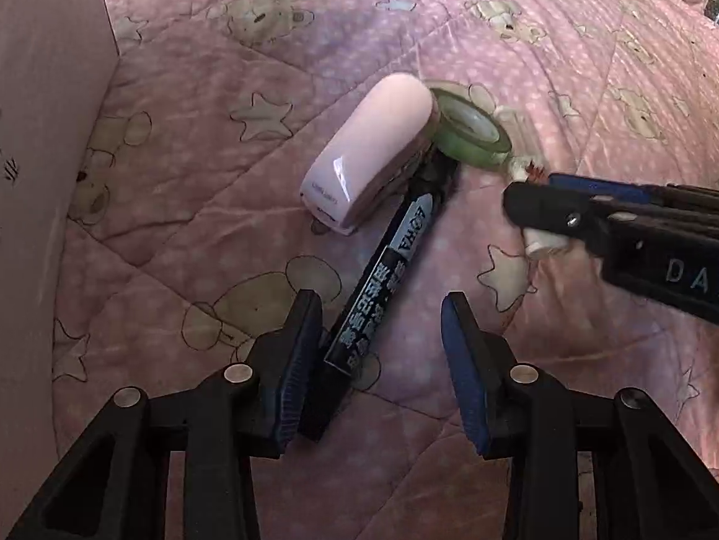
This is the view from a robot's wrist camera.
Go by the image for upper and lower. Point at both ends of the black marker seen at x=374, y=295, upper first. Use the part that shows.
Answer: x=444, y=153 and x=300, y=434
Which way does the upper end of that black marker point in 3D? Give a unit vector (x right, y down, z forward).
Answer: x=0.45, y=-0.83, z=0.32
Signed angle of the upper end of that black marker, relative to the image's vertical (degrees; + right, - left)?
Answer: 27
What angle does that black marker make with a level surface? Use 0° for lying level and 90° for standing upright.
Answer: 3°
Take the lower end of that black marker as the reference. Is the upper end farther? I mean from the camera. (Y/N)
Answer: Y
